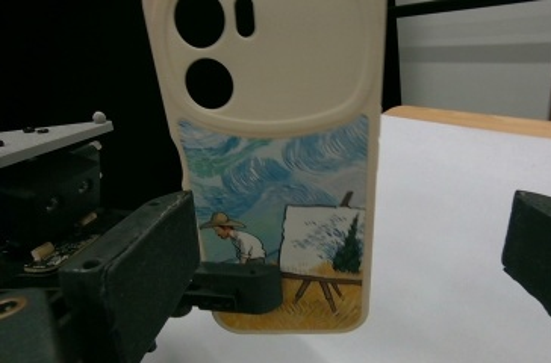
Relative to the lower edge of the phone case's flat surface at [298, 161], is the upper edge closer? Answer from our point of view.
Yes.
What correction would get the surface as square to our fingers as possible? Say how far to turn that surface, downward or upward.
Turn it 8° up.
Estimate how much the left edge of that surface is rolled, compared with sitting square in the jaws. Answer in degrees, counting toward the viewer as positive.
-3
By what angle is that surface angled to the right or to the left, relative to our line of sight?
7° left.
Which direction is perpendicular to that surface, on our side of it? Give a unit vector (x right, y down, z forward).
[-0.17, 0.44, -0.88]
